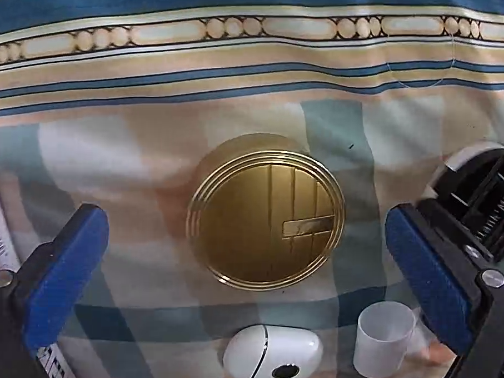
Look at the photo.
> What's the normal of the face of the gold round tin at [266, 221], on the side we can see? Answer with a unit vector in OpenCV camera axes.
[0.10, 0.34, -0.94]
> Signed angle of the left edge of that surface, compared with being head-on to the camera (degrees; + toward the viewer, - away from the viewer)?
9
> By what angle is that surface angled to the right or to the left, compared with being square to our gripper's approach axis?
to the right by 4°
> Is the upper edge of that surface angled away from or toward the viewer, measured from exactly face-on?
toward the viewer
